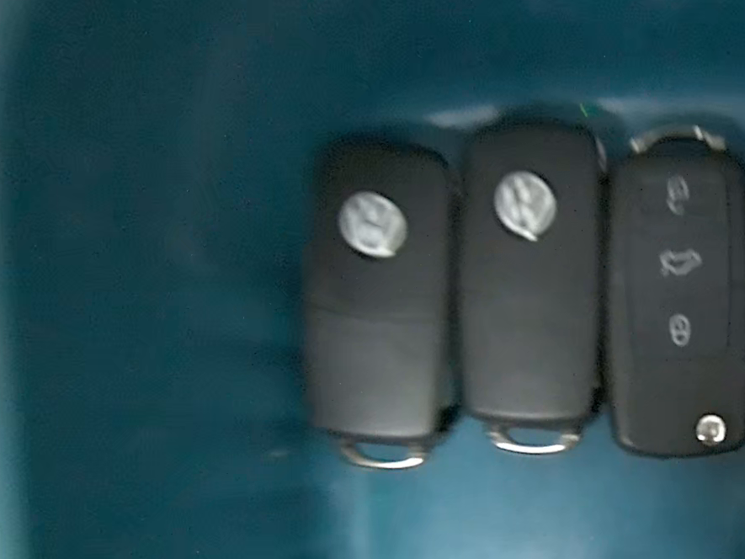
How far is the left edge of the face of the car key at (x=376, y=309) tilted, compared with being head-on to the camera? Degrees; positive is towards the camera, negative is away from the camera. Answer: -27
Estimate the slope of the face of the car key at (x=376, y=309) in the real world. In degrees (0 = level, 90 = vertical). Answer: 3°
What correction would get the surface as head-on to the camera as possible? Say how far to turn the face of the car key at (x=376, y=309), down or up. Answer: turn it down by 4°
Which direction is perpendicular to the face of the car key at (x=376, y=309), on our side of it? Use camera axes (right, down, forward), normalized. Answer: (-0.45, -0.10, -0.89)
